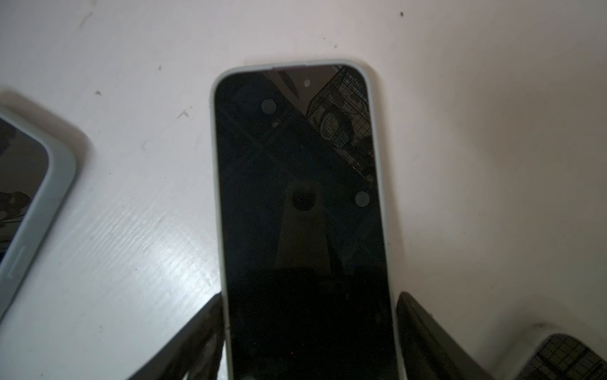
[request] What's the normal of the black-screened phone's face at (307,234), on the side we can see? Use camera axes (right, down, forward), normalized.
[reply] (-0.03, -0.08, -1.00)
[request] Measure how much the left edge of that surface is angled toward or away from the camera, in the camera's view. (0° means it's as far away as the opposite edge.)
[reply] Away from the camera by 1 degree
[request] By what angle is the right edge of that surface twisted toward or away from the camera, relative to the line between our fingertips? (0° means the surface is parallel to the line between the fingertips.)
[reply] 0 degrees
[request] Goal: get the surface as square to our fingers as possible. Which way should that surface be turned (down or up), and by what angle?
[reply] Turn it down by 33 degrees
